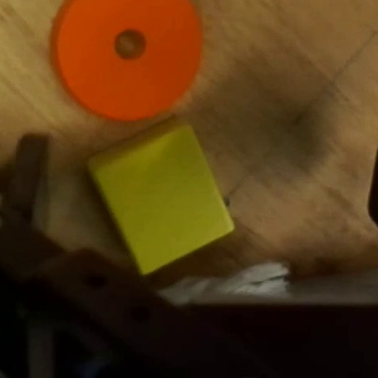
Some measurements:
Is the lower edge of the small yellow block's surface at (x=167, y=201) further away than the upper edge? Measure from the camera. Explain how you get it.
Normal (right, down, forward): x=0.16, y=0.23, z=-0.96
Result: yes
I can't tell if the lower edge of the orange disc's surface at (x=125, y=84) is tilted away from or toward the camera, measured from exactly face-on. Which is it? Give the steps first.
Normal (right, down, forward): x=0.28, y=0.35, z=-0.89
Result: away
